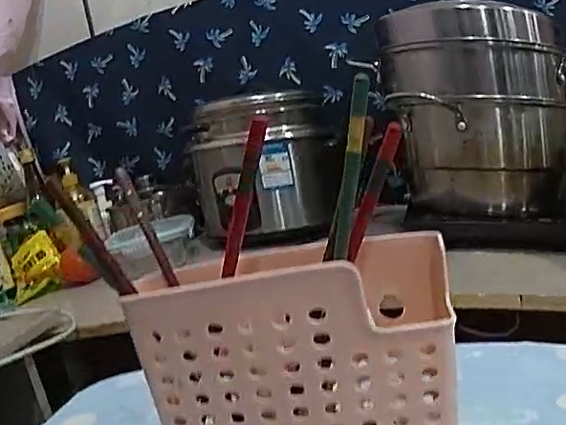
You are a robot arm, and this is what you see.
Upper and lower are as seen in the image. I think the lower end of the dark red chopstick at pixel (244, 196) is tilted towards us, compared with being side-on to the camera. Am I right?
Nope
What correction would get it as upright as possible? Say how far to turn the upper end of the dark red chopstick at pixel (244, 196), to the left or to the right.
Turn it 22° left
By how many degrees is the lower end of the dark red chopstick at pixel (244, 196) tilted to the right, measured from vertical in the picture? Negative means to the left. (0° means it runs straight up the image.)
-12
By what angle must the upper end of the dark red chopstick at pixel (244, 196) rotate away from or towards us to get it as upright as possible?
Turn it 15° away from us
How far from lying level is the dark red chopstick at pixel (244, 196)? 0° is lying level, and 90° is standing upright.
64°
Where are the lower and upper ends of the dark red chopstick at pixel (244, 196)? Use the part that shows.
(227, 278) and (261, 116)
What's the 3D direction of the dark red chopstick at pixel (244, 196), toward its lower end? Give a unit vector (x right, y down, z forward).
x=-0.22, y=0.92, z=0.32
